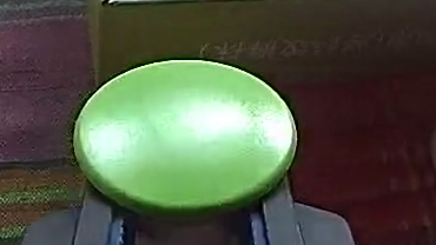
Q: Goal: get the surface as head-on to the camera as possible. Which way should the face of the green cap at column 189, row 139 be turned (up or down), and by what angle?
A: turn it 40° down
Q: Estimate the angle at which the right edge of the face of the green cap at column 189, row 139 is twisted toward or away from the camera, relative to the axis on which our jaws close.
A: 0°
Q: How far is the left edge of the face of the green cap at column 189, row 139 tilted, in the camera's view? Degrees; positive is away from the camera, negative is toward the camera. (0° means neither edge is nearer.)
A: -2
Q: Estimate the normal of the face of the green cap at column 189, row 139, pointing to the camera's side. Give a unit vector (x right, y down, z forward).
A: x=0.05, y=-0.65, z=-0.75
